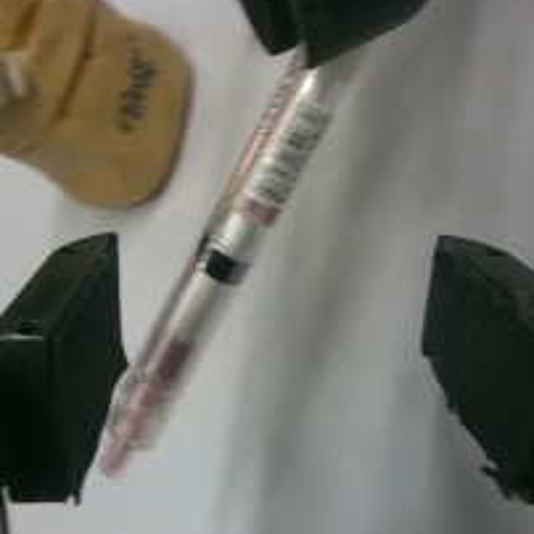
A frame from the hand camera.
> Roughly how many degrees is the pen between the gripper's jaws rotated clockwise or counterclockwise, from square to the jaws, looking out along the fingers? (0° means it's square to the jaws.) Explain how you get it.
Ends: upper [338, 35]; lower [107, 474]
Axis, lower to upper (right, down, forward): [0.47, -0.85, -0.23]
Fingers: [-0.07, -0.32, 0.95]
Result: 27 degrees clockwise
